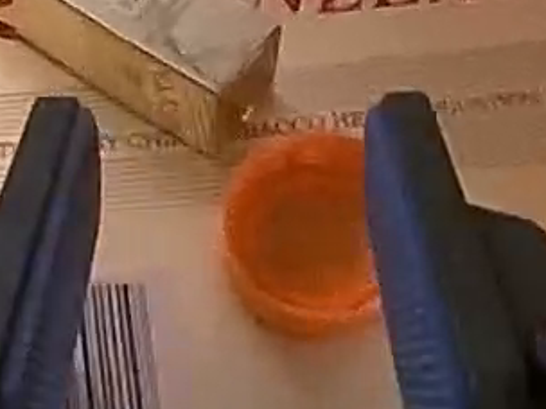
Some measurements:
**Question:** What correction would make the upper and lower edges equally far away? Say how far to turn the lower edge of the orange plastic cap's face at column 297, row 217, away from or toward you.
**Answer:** Turn it 1 deg toward me

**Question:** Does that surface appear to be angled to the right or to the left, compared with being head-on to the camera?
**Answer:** Right

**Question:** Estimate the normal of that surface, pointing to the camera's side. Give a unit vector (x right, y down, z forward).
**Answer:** [0.30, 0.01, -0.95]

